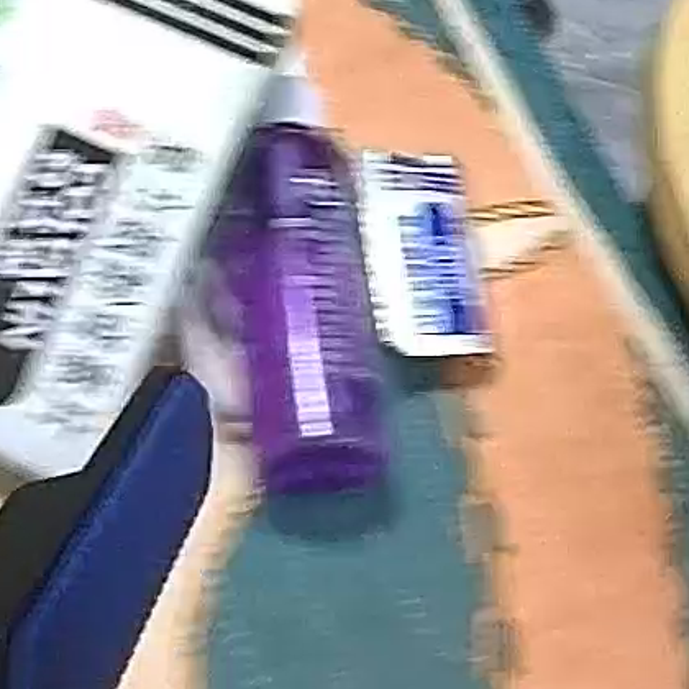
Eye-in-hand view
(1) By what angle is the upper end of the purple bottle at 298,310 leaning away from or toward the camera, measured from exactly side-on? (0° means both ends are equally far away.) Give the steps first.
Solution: Ends: upper 277,122; lower 325,496
Axis, lower to upper (right, down, forward): (-0.13, -0.90, 0.41)
Result: Away from the camera by 27°.
